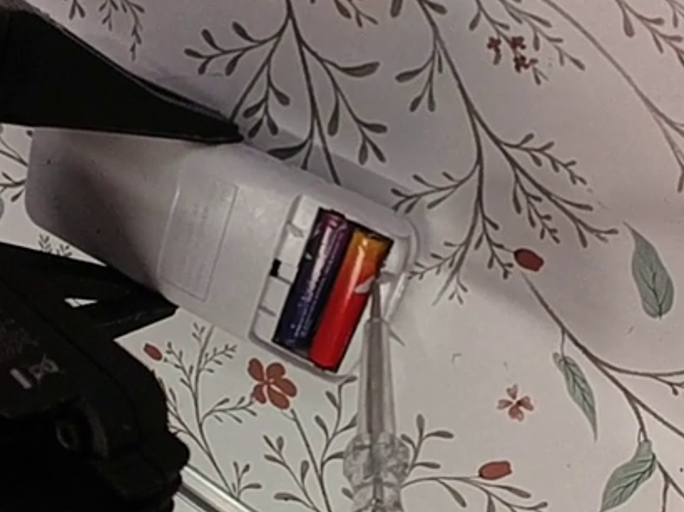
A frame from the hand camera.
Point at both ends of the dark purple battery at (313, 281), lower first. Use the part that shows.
(288, 349) and (339, 213)
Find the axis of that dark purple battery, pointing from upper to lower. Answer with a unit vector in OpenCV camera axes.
(-0.34, 0.88, 0.32)
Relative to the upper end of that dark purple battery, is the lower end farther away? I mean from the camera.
Yes.
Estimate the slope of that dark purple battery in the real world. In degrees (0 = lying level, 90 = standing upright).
1°.
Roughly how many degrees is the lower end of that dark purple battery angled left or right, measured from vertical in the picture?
20° left.
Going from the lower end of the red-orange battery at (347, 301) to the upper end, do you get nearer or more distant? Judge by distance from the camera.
Nearer.
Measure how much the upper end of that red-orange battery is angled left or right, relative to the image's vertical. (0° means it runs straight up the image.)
21° right.
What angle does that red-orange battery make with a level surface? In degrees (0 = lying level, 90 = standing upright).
1°.
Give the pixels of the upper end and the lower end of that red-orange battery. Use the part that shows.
(373, 234) and (321, 368)
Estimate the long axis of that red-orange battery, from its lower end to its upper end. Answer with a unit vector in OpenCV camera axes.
(0.33, -0.88, -0.33)
